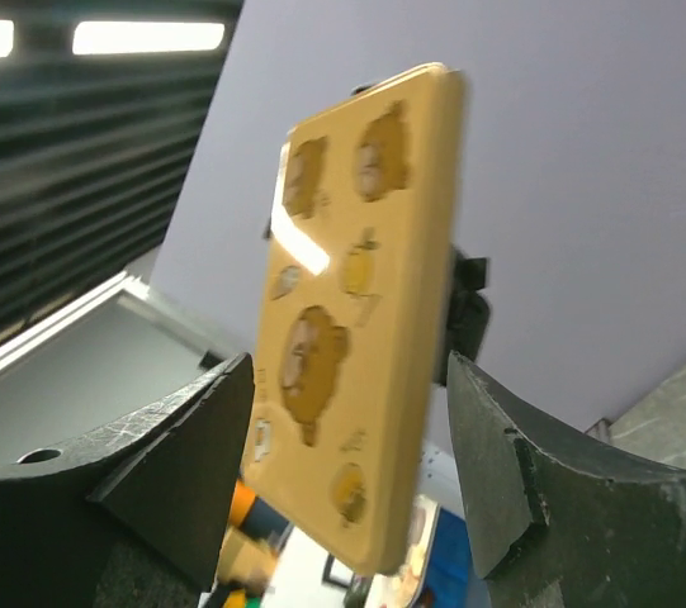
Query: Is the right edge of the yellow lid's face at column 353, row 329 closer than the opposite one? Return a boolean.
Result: True
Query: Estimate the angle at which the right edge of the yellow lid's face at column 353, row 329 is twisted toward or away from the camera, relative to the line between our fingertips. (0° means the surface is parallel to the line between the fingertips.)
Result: 51 degrees toward
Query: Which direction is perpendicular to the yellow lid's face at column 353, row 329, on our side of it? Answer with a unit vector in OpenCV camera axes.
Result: x=-0.81, y=-0.13, z=-0.58
